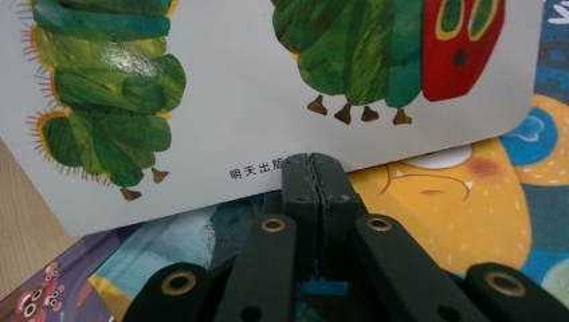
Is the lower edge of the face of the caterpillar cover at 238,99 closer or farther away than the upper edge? farther away
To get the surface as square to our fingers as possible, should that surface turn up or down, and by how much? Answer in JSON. {"turn": "up", "degrees": 3}
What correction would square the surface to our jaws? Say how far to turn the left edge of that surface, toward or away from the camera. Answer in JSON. {"turn": "away", "degrees": 2}
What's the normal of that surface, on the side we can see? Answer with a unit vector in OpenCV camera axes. x=0.04, y=0.36, z=-0.93
